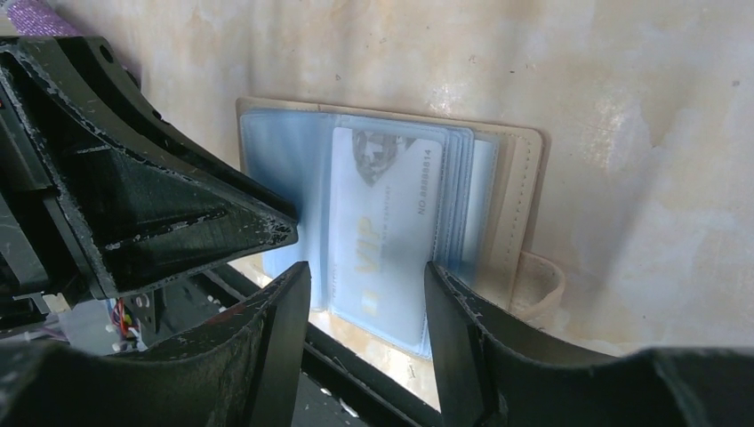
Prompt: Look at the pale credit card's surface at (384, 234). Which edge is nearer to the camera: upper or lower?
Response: The upper edge.

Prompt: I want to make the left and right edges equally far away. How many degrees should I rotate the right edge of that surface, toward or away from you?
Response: Turn it 35 deg away from me.

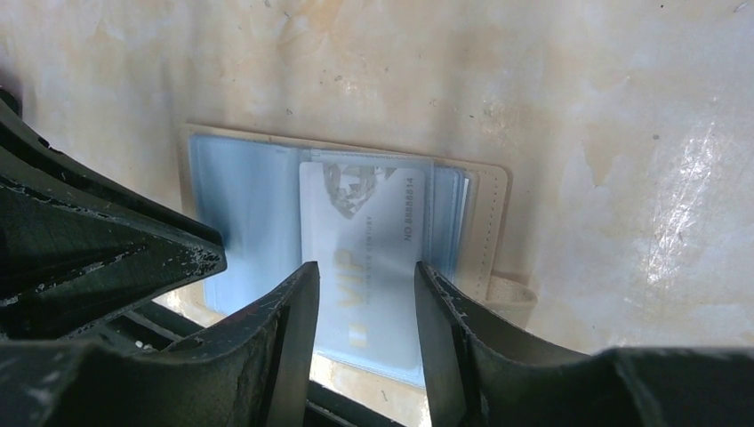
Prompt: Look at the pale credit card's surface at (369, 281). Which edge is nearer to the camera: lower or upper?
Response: The upper edge.

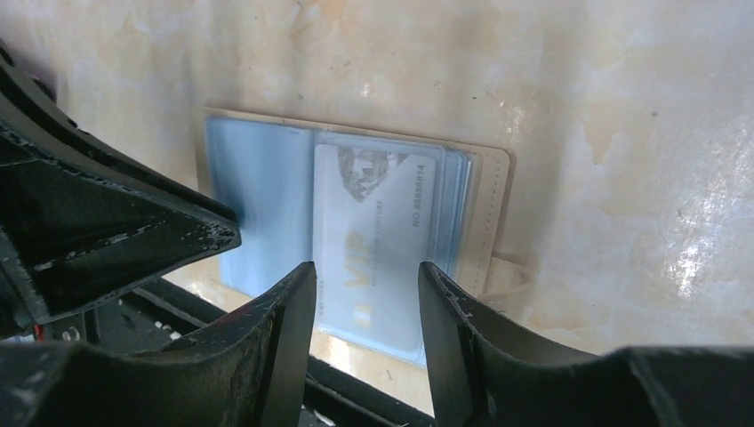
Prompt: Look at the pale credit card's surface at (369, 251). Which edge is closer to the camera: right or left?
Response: The right edge.

